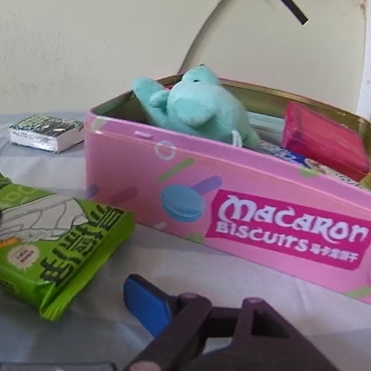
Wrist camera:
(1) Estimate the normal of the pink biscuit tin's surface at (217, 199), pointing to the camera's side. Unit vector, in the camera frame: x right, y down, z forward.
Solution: [-0.28, 0.43, -0.86]
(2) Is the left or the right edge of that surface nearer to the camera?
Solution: The right edge.
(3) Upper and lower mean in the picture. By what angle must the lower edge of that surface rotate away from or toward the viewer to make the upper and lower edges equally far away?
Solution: Turn it toward the viewer by 28 degrees.
